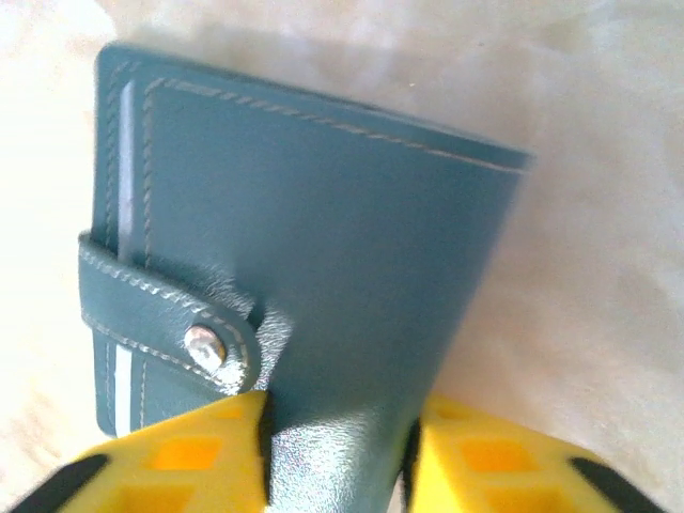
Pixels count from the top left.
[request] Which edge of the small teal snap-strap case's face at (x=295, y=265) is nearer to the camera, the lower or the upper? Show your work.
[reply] Normal (right, down, forward): [-0.31, 0.25, -0.92]
Result: Upper.
